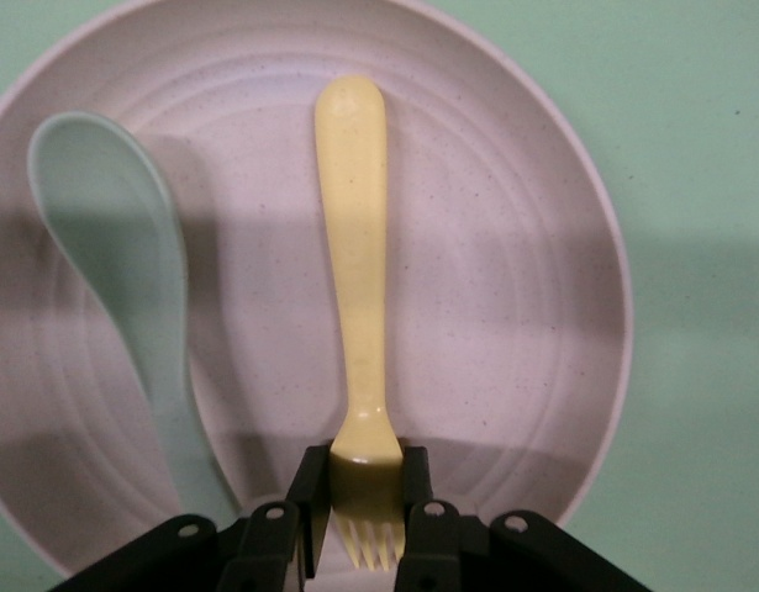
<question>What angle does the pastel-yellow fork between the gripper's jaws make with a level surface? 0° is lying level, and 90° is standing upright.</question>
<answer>0 degrees</answer>
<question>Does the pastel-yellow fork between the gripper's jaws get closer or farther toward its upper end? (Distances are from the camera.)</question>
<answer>closer</answer>
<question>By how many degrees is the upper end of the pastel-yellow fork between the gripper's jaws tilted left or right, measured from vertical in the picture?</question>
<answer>left by 2 degrees</answer>
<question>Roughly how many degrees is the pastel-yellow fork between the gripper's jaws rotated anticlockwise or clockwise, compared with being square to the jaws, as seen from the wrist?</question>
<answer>anticlockwise by 1 degree</answer>
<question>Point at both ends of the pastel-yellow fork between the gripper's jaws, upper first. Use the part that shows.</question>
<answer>(351, 75) and (370, 571)</answer>
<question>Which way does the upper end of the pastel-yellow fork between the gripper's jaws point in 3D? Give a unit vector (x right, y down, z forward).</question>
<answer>x=-0.03, y=-0.99, z=-0.12</answer>
